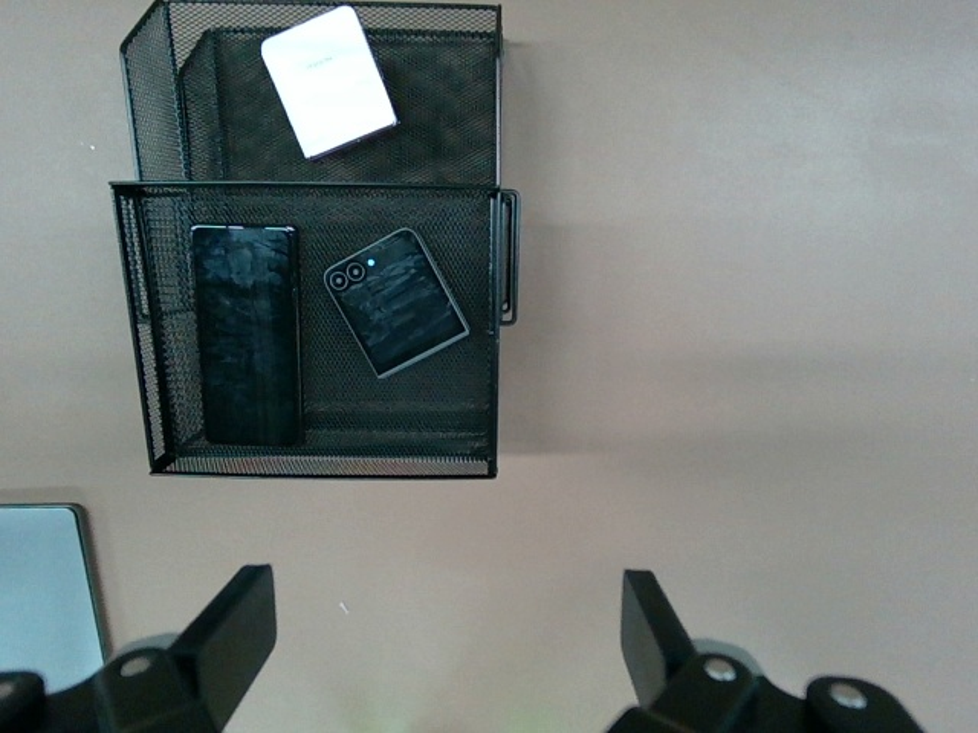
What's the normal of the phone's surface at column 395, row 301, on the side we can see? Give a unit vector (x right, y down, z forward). (-0.04, 0.19, -0.98)
